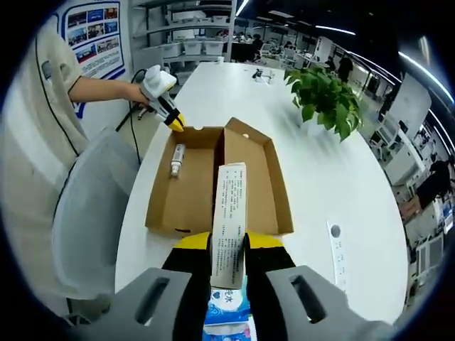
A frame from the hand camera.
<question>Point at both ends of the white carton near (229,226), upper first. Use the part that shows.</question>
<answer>(234,162) and (224,288)</answer>
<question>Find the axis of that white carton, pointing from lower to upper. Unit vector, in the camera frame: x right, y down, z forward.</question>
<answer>x=0.08, y=-0.84, z=0.54</answer>
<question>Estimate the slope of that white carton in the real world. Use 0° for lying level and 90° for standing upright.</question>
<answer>4°.</answer>
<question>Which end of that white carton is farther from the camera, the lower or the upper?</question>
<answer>The upper end.</answer>
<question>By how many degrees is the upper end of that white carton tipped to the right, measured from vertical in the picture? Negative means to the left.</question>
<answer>4</answer>
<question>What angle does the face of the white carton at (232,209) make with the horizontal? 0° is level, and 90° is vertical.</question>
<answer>13°.</answer>
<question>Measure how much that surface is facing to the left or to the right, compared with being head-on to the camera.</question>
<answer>To the left by 7°.</answer>
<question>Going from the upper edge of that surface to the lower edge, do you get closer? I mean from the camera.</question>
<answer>Yes.</answer>
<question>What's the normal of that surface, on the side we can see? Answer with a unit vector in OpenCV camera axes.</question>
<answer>x=-0.15, y=-0.53, z=-0.84</answer>
